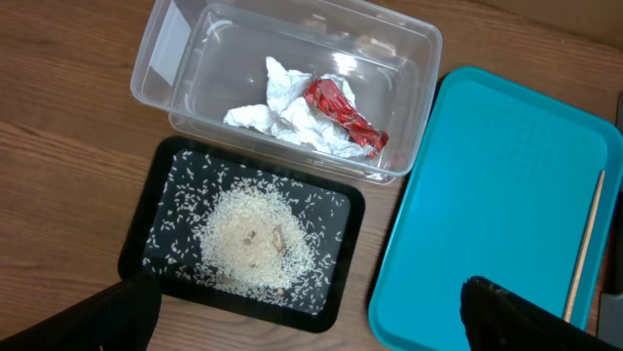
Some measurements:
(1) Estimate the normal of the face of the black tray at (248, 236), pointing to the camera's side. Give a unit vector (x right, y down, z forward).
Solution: x=0.10, y=-0.09, z=-0.99
